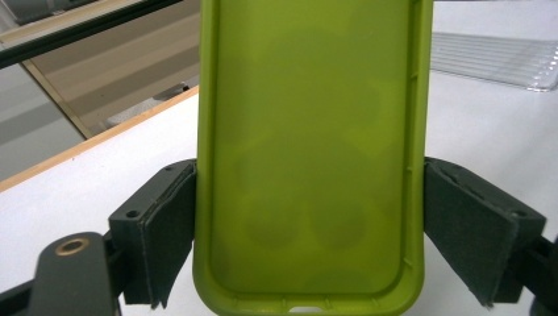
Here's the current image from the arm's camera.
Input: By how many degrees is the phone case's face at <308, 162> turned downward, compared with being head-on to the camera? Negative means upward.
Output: -1
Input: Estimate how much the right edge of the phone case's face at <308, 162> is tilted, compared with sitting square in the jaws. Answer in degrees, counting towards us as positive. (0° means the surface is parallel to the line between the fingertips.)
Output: 0
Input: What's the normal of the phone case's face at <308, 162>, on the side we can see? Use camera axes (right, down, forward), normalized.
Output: (0.00, -0.04, -1.00)
